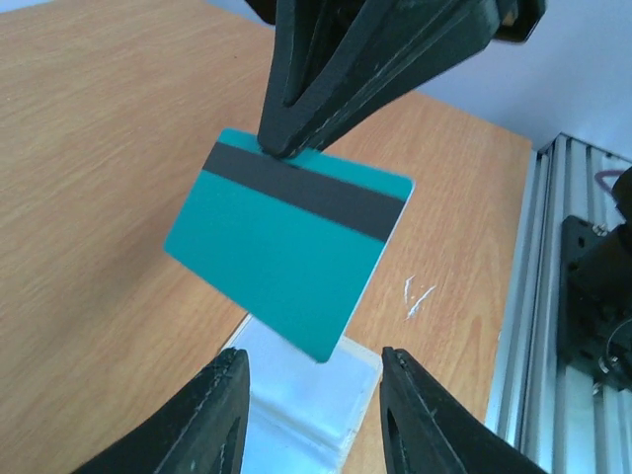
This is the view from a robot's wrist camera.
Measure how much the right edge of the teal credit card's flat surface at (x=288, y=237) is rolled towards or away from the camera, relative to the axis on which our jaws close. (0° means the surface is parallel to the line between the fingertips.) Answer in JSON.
{"direction": "towards", "degrees": 30}

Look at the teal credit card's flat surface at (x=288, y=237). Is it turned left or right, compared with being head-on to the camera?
left

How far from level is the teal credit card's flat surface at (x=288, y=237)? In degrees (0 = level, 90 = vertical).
46°

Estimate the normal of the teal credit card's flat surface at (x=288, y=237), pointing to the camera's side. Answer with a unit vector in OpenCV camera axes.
(-0.50, -0.29, -0.81)

